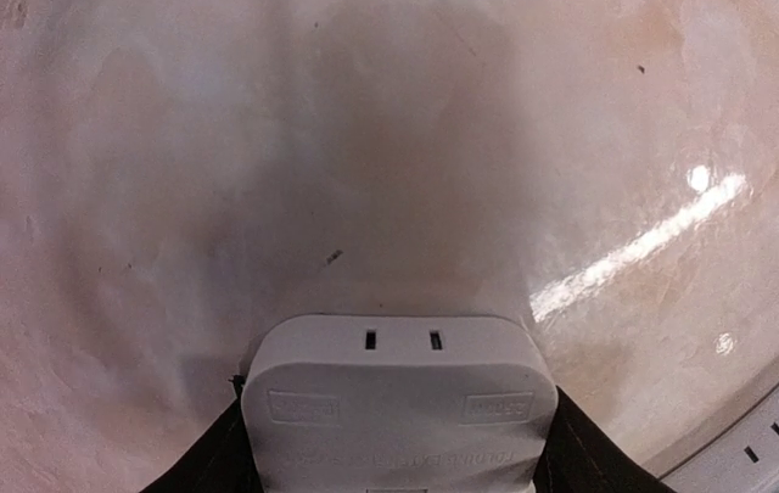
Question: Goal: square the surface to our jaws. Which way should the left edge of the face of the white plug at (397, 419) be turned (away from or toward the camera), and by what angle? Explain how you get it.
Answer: Normal (right, down, forward): x=0.02, y=0.28, z=-0.96
Line between the fingertips: x=1.00, y=-0.02, z=-0.01
Result: turn it 1 deg away from the camera

